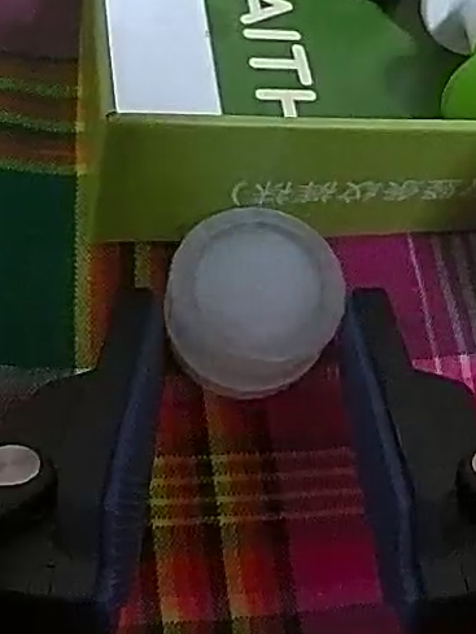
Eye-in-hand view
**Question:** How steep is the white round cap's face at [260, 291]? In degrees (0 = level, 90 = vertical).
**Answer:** 9°

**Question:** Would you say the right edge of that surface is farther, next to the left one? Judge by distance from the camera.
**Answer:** Yes

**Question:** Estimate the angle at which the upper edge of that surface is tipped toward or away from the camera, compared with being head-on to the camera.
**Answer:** 16° away

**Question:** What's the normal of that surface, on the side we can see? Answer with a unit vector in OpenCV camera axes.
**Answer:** (0.18, -0.23, -0.96)

